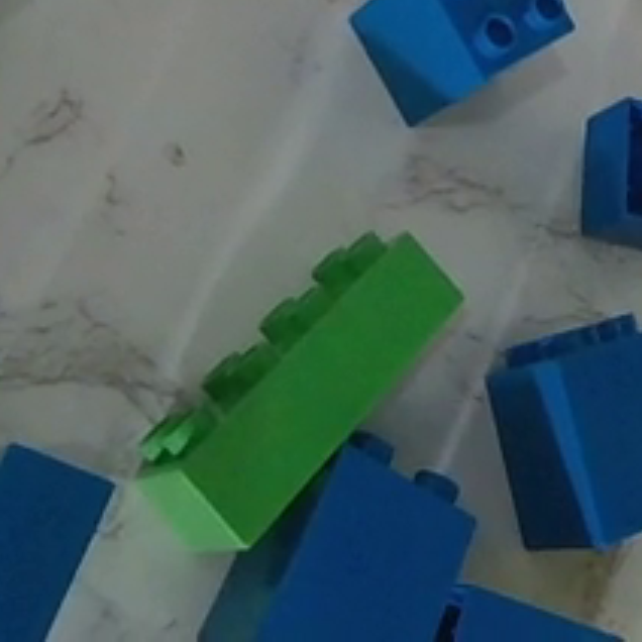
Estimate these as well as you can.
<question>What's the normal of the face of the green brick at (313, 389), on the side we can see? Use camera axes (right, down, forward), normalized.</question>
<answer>[0.37, -0.15, -0.92]</answer>
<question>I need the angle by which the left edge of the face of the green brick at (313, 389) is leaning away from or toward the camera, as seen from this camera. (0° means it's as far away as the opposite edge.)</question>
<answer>21 degrees toward</answer>
